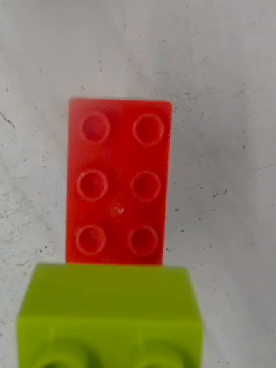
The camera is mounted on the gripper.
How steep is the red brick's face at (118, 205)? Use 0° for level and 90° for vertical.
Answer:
3 deg
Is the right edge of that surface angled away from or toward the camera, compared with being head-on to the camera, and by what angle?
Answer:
away by 6 deg
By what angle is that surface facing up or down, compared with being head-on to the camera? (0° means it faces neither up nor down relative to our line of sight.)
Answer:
down by 13 deg
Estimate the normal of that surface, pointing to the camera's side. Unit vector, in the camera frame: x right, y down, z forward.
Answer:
(0.15, 0.18, -0.97)
